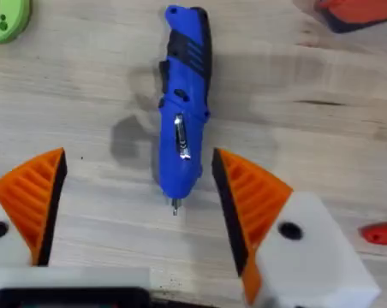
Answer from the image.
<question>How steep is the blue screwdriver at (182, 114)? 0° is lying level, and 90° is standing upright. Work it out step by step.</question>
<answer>Ends: upper (190, 5); lower (174, 215)
Axis, lower to upper (right, down, forward): x=0.08, y=-0.99, z=-0.15
Up: x=0.10, y=0.21, z=-0.97
Result: 3°</answer>
